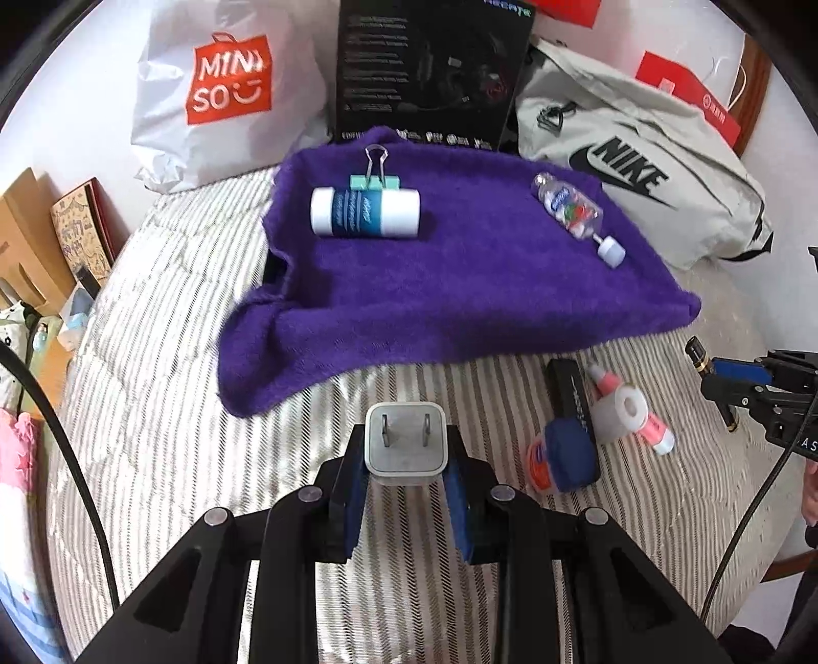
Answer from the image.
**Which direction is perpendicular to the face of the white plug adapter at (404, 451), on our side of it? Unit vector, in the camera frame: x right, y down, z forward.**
(0.10, -0.64, -0.76)

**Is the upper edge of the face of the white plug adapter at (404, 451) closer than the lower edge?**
no

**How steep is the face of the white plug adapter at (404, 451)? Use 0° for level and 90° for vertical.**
7°

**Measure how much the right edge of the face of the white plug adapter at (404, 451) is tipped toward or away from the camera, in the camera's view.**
away from the camera by 5°

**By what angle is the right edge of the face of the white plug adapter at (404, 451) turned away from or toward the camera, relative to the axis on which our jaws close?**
away from the camera by 4°

